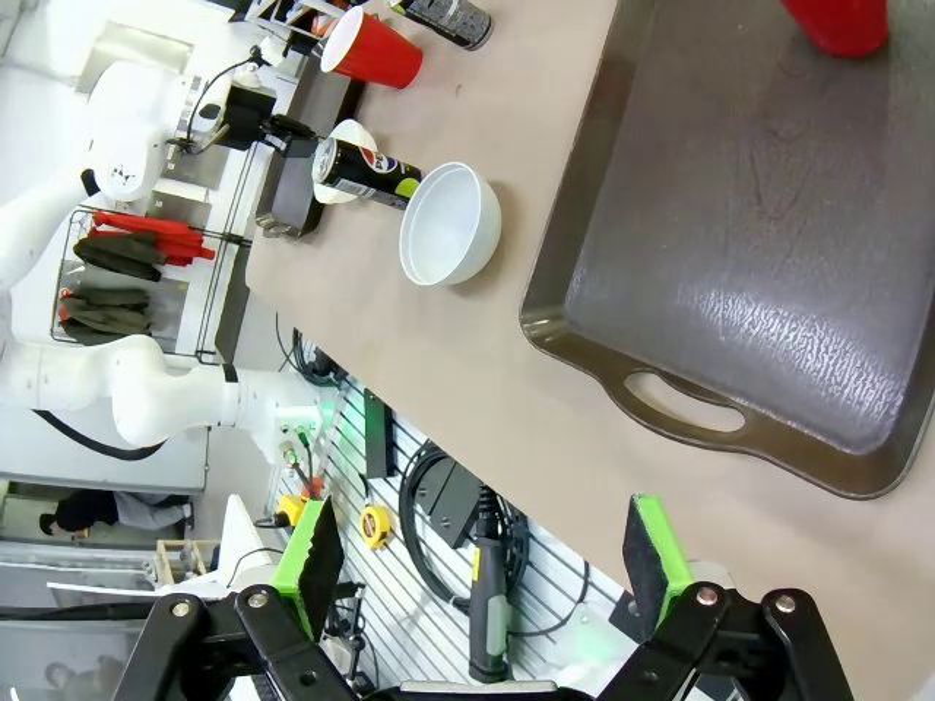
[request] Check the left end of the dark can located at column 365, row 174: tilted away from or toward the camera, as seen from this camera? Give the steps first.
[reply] Ends: left column 315, row 156; right column 416, row 192
Axis, right to left (right, down, forward): [-0.75, -0.14, -0.64]
Result: toward the camera
